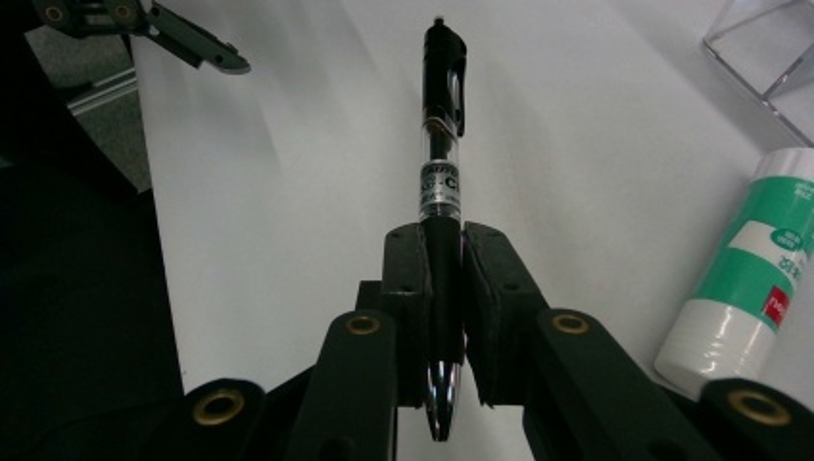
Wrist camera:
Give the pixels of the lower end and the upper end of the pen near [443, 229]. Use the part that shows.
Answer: [445, 441] and [442, 18]
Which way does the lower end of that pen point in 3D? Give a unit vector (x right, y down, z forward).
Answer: x=-0.04, y=0.87, z=-0.49
